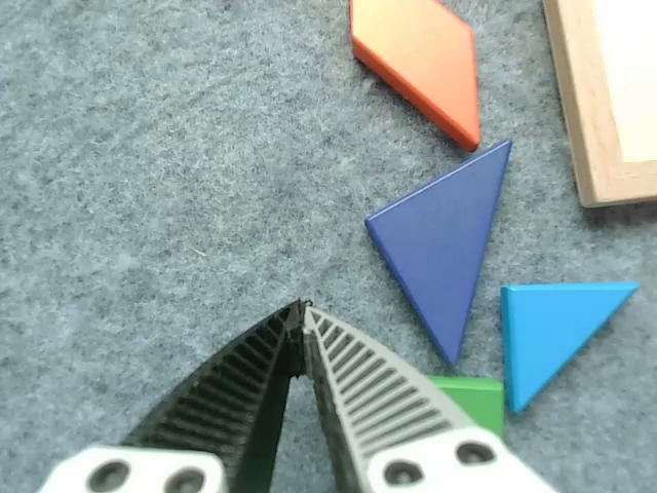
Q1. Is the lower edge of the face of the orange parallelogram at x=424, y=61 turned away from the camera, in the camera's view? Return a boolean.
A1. False

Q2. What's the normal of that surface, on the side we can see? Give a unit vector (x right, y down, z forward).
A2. [-0.07, -0.11, -0.99]

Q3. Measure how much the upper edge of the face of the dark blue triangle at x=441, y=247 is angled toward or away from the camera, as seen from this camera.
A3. 6 degrees away

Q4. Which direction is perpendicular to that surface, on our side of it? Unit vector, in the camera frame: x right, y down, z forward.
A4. [-0.06, -0.10, -0.99]

